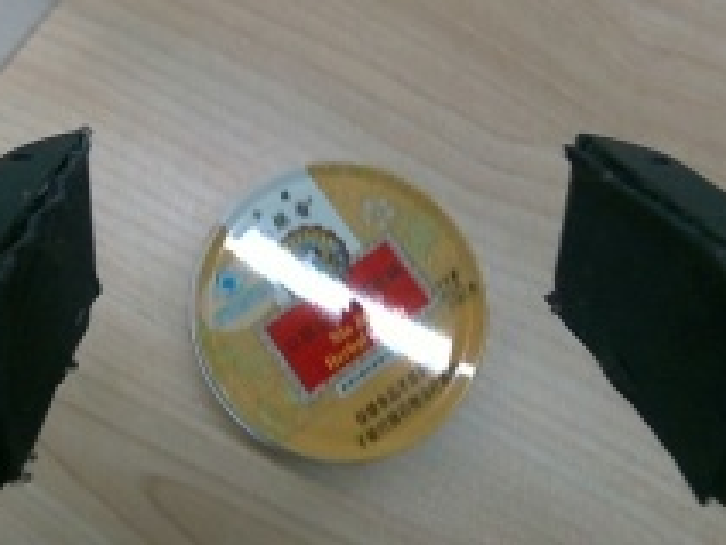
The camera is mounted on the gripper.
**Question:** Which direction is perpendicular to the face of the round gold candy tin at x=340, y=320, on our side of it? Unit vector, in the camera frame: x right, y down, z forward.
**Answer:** x=0.15, y=-0.18, z=-0.97

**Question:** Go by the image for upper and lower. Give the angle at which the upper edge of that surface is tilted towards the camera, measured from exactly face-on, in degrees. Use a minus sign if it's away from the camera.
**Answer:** -7

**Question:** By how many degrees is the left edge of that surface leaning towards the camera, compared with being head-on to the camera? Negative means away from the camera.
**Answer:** 7

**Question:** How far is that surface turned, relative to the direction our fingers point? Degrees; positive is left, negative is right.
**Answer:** -1

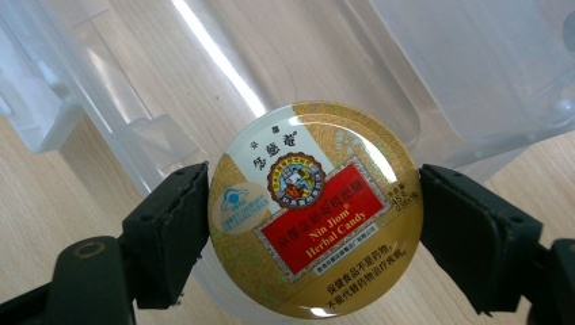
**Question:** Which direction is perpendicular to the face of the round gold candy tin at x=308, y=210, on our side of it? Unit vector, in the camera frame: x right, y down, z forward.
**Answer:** x=0.03, y=-0.01, z=-1.00

